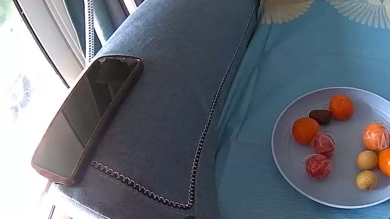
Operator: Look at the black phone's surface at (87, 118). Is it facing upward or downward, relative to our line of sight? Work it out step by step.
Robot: Normal (right, down, forward): [-0.14, -0.64, -0.75]
Result: upward
